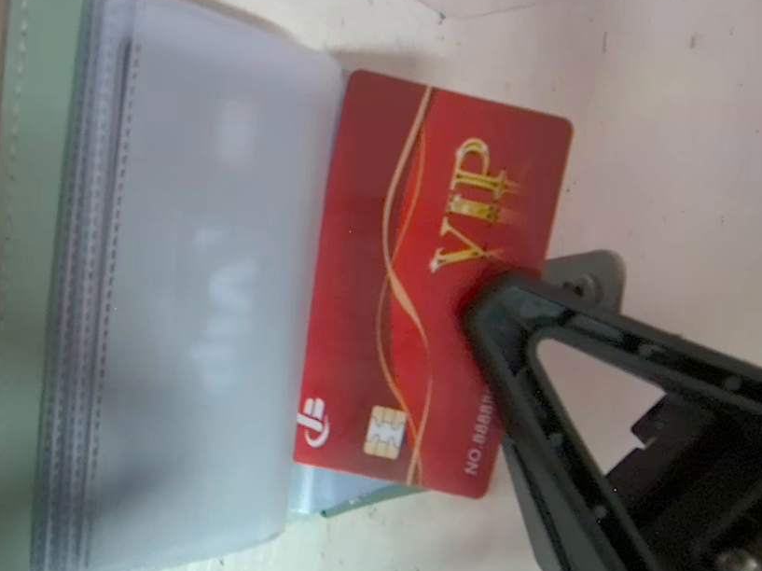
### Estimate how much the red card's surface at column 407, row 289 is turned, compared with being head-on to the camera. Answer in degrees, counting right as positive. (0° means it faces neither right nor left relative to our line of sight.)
33

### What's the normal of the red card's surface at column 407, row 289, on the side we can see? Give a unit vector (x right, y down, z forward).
x=0.52, y=0.10, z=-0.85

